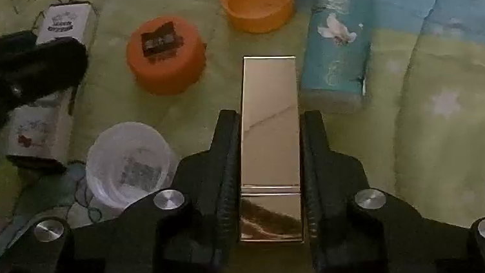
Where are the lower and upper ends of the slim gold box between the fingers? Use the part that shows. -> 272,242 and 268,56
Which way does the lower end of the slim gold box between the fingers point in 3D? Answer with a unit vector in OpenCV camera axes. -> [-0.02, 0.90, -0.43]
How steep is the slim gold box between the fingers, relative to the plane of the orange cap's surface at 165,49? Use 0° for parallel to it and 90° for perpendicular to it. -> 4°
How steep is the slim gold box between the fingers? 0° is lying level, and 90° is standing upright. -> 3°
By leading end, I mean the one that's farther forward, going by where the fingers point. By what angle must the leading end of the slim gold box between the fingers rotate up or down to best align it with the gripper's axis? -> turn it down by 33°
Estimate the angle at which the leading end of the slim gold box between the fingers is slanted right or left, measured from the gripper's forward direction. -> left by 2°
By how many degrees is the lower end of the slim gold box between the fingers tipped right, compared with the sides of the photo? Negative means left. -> 1
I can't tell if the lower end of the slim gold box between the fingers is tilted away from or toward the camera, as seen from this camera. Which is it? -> toward
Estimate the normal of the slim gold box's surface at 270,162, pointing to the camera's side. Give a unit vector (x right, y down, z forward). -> [-0.05, -0.42, -0.90]
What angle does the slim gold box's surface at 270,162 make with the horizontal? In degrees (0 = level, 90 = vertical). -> 7°
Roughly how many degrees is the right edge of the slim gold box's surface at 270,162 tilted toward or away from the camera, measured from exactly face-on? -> 0°
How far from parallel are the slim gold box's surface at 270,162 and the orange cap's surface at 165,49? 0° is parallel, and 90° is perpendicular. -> 8°
